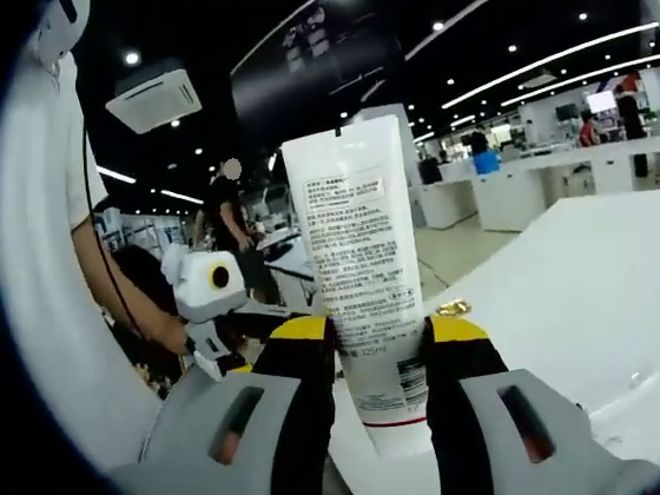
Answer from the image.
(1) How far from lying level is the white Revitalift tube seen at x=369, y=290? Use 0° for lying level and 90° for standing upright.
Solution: 79°
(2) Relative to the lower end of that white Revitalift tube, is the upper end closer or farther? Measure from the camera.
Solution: closer
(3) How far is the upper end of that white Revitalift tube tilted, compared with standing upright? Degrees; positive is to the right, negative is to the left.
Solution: 10
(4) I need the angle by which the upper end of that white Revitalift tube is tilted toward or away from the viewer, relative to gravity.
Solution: away by 5°
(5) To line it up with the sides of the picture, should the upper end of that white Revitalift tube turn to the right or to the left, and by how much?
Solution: turn it right by 9°
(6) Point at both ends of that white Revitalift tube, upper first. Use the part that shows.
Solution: x=346, y=120 and x=400, y=455
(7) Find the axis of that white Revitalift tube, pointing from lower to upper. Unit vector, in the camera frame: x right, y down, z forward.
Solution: [-0.15, -0.98, -0.13]
